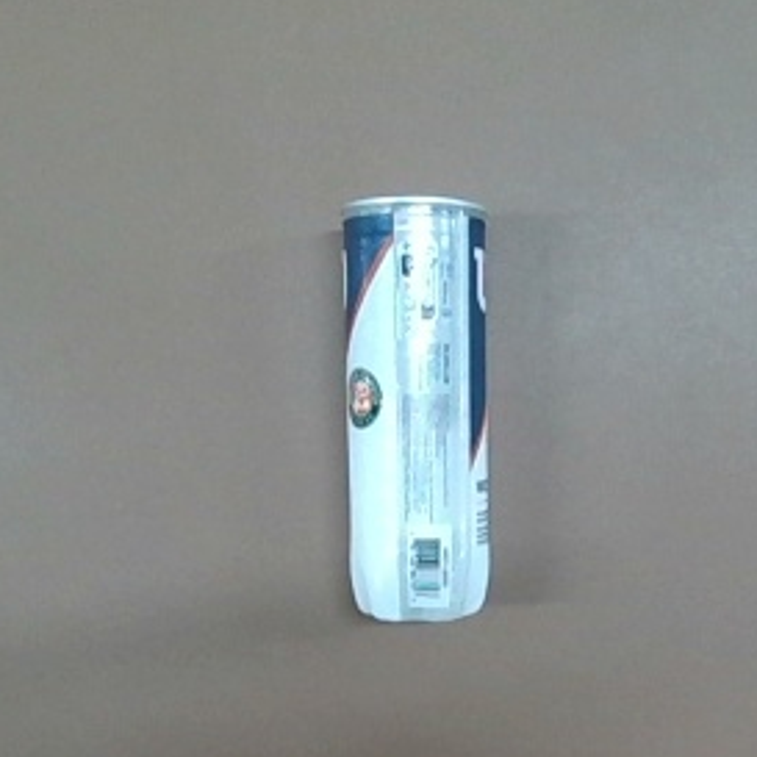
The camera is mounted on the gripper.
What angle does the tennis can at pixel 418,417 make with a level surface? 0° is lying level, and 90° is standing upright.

2°.

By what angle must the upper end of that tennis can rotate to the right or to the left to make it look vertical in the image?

Turn it 1° right.

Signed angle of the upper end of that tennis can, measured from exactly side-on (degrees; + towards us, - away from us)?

2

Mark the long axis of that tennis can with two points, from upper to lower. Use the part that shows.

412,197 and 423,622

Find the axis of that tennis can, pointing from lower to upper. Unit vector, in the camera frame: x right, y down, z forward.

[-0.02, -1.00, -0.01]

